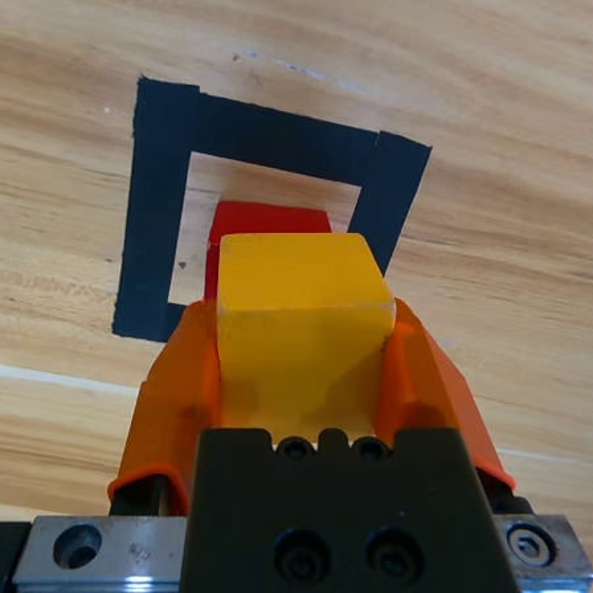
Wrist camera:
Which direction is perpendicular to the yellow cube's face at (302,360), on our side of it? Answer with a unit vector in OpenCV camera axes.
(0.11, 0.47, -0.88)
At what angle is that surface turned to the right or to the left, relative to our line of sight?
8° right.
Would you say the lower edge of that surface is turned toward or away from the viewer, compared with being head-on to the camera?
Away.
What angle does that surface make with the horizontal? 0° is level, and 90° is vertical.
3°.
